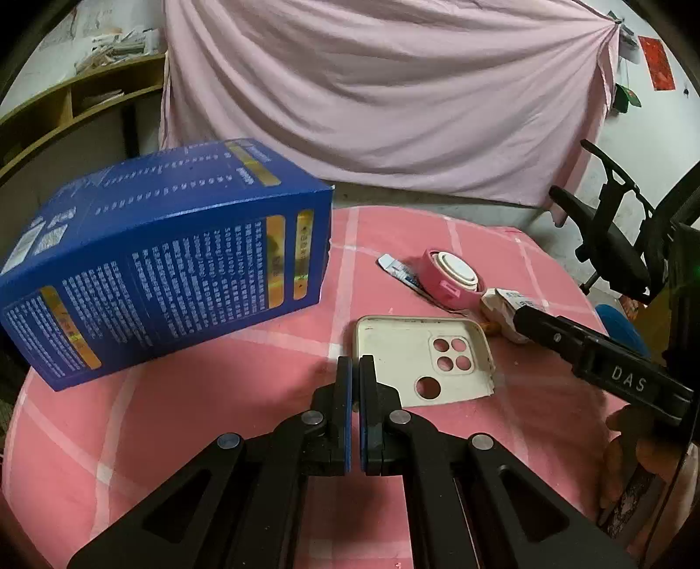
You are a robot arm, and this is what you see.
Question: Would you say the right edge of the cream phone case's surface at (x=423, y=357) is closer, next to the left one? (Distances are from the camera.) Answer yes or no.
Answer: No

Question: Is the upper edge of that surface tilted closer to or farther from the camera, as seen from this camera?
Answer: Farther from the camera

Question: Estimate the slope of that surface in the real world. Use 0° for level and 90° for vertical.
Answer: 7°

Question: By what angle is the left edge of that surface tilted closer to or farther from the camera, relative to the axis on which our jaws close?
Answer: Closer to the camera by 7°

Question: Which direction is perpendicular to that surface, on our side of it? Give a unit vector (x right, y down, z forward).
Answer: [0.14, -0.64, -0.76]

